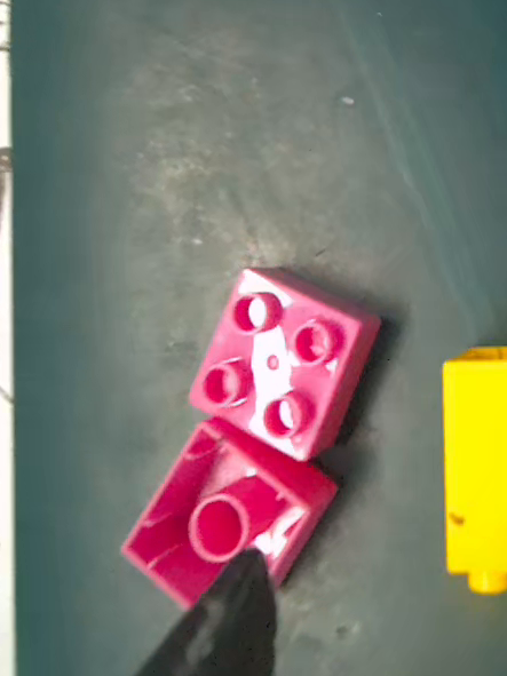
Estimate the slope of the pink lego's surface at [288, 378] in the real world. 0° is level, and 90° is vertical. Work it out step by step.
Normal (right, down, forward): [-0.44, 0.07, -0.90]
Up: [-0.40, 0.05, -0.91]
Result: 2 deg.

